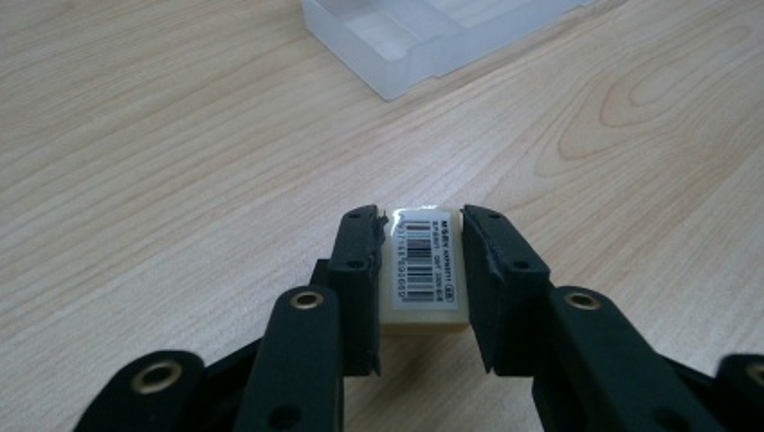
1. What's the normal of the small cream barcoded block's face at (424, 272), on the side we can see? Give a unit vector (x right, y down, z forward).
x=-0.02, y=-0.55, z=-0.84
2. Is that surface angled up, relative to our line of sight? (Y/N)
Y
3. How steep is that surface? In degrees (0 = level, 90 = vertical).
3 degrees.
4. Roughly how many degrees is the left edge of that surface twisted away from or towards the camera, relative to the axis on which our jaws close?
1 degree away.
